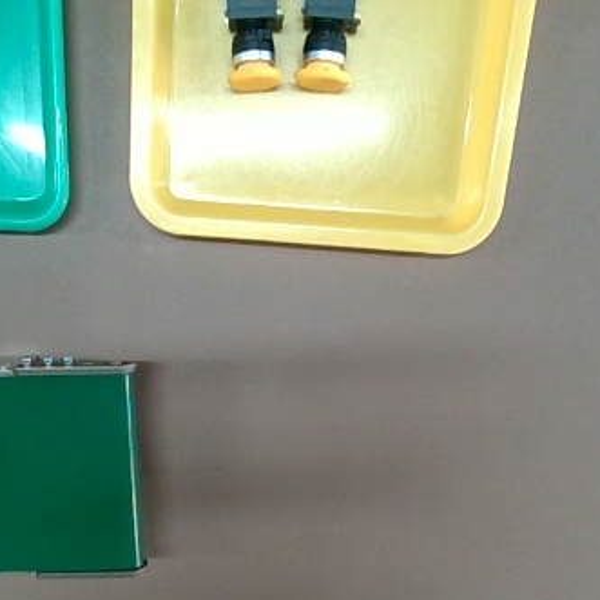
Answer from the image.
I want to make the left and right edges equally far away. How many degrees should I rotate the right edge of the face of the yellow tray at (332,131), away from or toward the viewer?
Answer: turn it 7° toward the viewer
